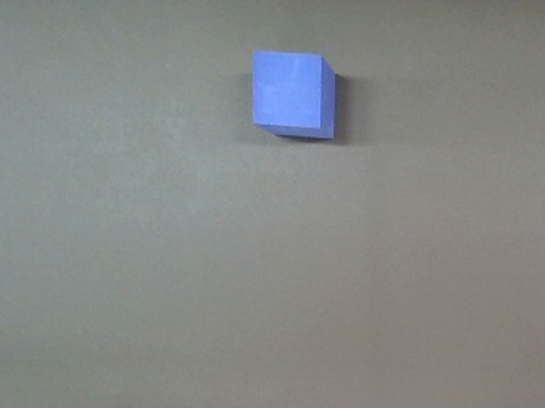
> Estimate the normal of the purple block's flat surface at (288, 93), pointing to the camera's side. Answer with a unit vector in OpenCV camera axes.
[-0.26, -0.05, -0.96]
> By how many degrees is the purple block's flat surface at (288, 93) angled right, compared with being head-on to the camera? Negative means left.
-14
